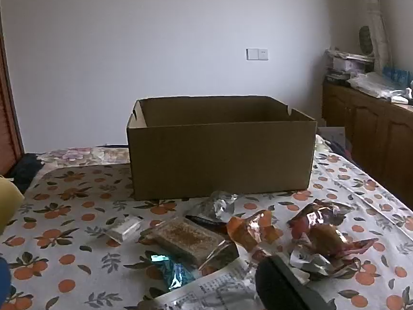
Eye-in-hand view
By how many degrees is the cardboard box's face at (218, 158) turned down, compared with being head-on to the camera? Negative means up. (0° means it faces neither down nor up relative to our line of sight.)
24
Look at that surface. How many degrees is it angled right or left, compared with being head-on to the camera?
Right by 13 degrees.
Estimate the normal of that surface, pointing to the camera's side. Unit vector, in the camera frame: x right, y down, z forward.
[0.16, 0.40, -0.90]
